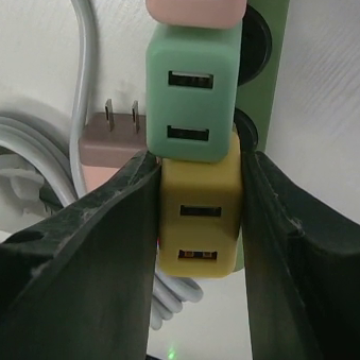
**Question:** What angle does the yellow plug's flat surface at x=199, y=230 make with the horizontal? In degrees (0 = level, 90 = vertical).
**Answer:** 7 degrees.

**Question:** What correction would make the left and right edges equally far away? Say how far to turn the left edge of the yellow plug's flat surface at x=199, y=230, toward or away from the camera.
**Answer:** Turn it toward the camera by 2 degrees.

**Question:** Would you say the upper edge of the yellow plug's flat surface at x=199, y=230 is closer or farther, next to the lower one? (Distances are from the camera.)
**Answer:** Closer.

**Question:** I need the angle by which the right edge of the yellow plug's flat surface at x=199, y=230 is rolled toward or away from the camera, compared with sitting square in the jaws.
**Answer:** Toward the camera by 1 degree.

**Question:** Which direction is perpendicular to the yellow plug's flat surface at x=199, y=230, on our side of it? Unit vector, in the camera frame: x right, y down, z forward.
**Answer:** [-0.07, 0.59, -0.80]

